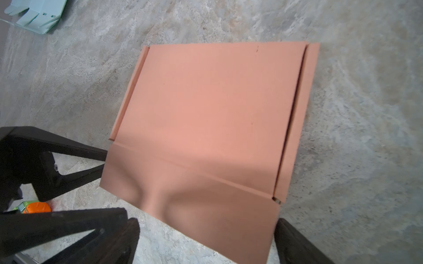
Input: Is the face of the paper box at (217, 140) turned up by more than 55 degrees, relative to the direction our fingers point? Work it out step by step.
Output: Normal (right, down, forward): x=-0.26, y=-0.29, z=-0.92
Fingers: x=-0.06, y=-0.39, z=0.92
Result: no
